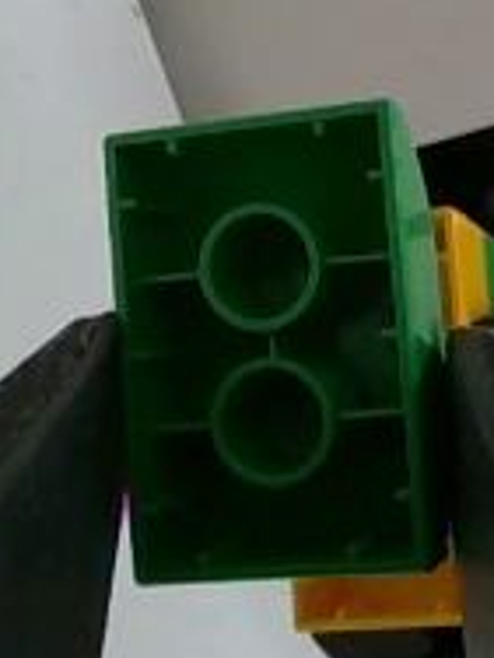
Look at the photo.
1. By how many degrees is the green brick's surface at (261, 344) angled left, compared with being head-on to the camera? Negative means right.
10
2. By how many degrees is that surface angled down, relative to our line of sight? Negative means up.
-2
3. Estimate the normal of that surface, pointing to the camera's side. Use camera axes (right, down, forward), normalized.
x=-0.19, y=-0.04, z=-0.98
